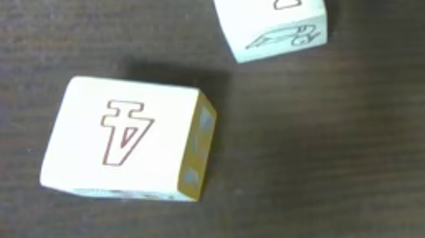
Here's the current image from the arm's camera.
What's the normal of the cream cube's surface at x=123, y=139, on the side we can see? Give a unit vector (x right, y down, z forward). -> [-0.16, -0.22, -0.96]
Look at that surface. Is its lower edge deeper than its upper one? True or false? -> false
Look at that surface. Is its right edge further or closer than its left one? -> closer
